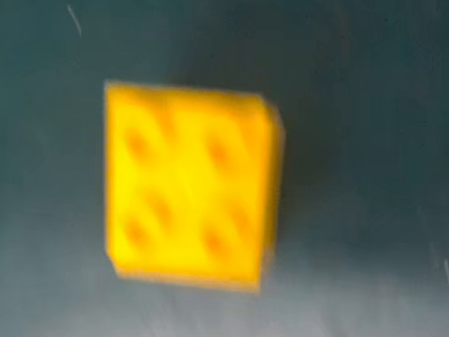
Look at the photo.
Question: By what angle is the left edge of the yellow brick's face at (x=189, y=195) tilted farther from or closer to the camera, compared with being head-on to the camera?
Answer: Farther by 8 deg

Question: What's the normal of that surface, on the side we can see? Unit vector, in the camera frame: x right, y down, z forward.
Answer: (-0.08, -0.01, -1.00)

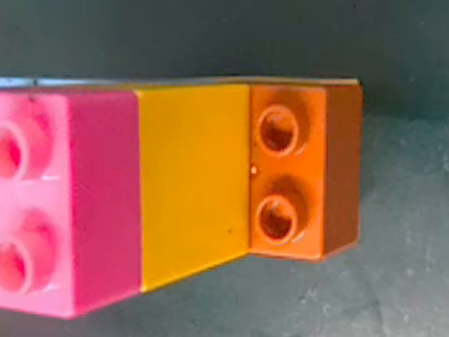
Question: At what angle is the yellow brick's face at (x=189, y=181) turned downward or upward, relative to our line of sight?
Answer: Down by 5 deg

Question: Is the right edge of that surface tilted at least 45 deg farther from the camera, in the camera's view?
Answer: Yes

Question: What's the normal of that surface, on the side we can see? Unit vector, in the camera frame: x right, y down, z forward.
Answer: (0.87, 0.04, -0.50)

